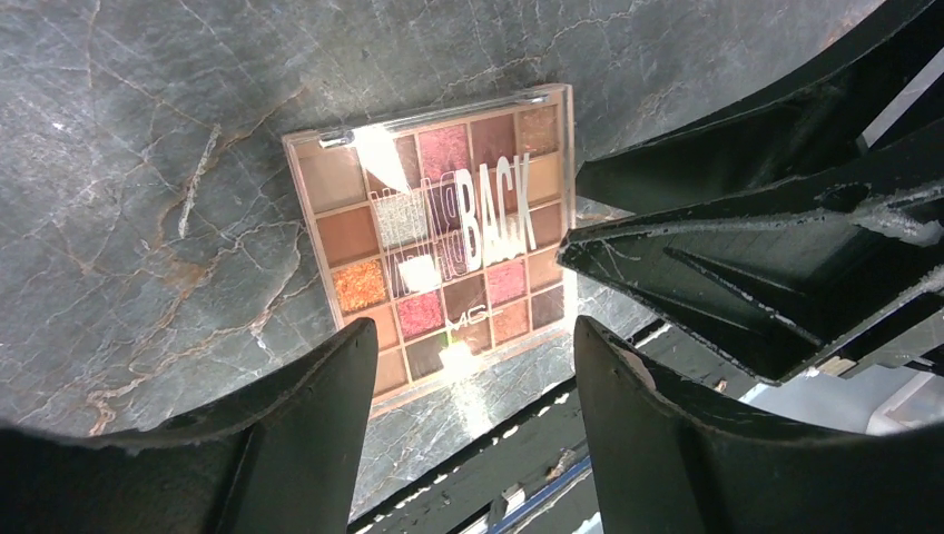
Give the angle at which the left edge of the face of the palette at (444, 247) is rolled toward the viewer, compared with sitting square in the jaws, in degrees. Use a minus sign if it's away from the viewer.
29
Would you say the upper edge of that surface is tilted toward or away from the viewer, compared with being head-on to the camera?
toward the viewer
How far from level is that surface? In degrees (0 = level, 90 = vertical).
1 degree
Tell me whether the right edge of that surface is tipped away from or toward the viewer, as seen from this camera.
away from the viewer
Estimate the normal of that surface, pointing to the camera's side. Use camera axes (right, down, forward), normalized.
x=0.47, y=0.35, z=-0.81
